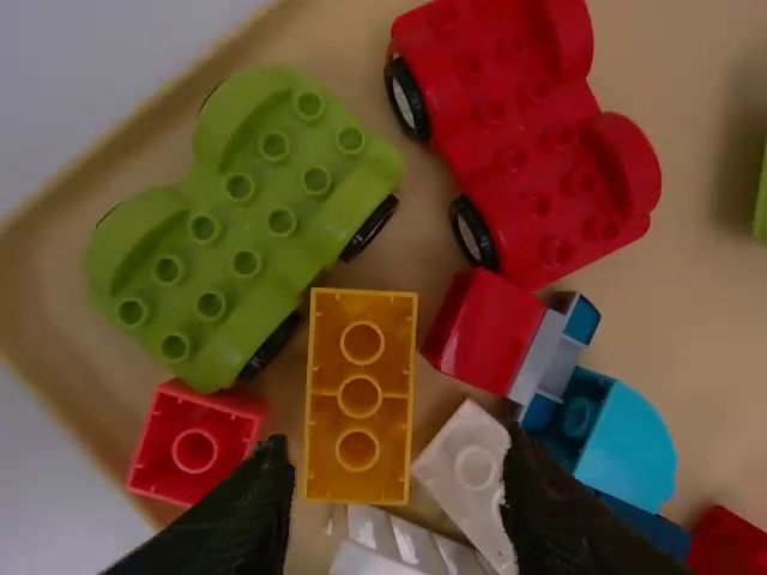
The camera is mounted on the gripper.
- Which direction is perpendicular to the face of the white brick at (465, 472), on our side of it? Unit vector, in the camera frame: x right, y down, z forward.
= [-0.39, -0.35, -0.85]
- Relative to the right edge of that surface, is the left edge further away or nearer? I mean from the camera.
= further away
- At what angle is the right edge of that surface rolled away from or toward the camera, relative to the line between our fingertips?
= 21 degrees toward the camera
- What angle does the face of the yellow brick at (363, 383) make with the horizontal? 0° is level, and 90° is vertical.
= 4 degrees
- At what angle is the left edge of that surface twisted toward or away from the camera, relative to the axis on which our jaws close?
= 0 degrees
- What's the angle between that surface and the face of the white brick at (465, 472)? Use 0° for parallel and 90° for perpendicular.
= 29 degrees
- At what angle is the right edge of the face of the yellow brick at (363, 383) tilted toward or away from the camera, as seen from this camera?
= 4 degrees toward the camera
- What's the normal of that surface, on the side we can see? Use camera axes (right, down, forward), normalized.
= [-0.02, -0.04, -1.00]
